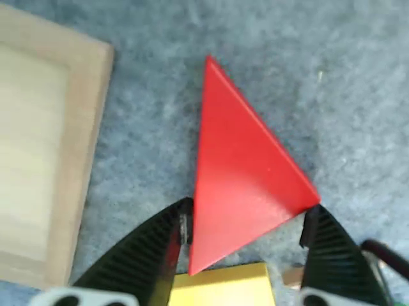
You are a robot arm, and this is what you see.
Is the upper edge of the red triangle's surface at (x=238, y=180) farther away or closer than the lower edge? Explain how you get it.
Normal (right, down, forward): (-0.02, 0.42, -0.91)
Result: closer
